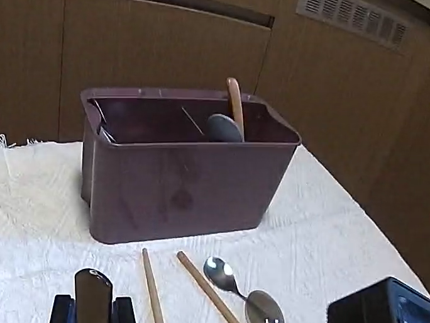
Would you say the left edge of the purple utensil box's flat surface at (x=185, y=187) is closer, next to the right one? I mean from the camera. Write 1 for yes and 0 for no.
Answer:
1
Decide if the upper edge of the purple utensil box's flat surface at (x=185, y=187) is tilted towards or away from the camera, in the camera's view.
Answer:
Towards the camera.
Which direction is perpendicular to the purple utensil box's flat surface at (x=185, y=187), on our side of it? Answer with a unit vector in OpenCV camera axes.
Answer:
x=0.41, y=0.60, z=-0.69
